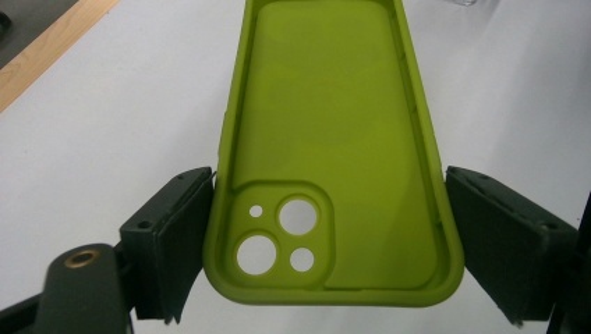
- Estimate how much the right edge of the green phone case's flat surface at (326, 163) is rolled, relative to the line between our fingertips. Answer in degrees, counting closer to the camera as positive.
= 2
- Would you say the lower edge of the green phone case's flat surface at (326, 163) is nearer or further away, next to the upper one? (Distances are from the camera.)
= nearer
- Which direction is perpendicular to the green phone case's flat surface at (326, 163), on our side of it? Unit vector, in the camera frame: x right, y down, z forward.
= (-0.03, -0.48, -0.88)
